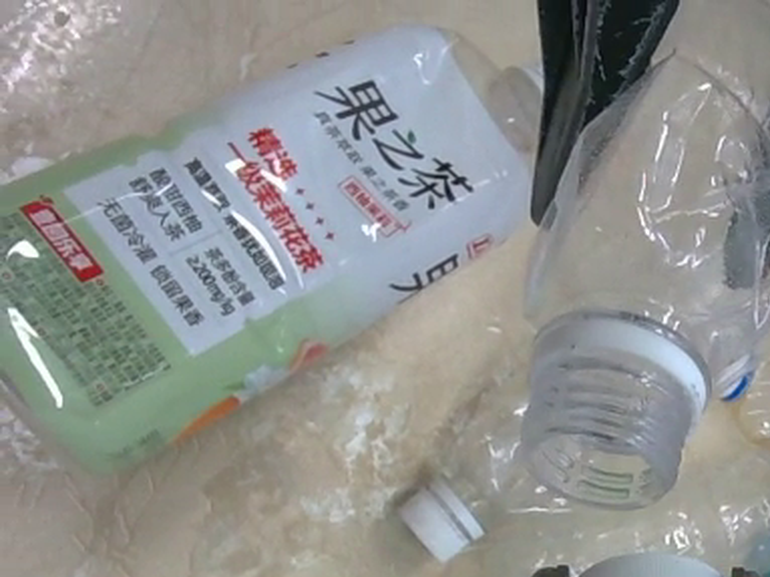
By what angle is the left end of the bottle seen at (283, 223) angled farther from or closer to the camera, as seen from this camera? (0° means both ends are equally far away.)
19° closer to the camera

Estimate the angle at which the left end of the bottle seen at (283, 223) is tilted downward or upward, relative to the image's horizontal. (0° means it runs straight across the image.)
31° downward

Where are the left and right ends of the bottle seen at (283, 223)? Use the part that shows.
(1, 394) and (530, 74)

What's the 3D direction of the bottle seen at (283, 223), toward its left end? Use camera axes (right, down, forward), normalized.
[-0.76, 0.55, -0.34]

